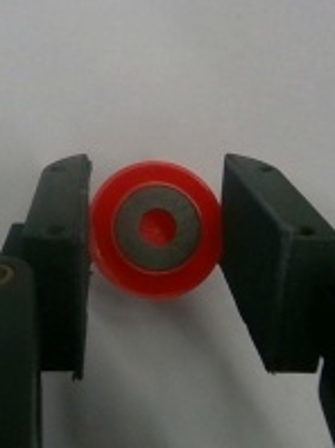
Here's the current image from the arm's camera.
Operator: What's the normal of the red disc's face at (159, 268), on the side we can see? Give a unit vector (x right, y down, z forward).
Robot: (0.10, 0.02, -1.00)
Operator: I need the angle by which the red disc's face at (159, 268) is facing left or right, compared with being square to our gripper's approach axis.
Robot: 2 degrees left
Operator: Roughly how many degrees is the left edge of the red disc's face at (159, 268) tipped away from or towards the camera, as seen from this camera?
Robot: 5 degrees towards
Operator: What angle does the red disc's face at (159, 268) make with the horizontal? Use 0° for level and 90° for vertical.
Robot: 11 degrees
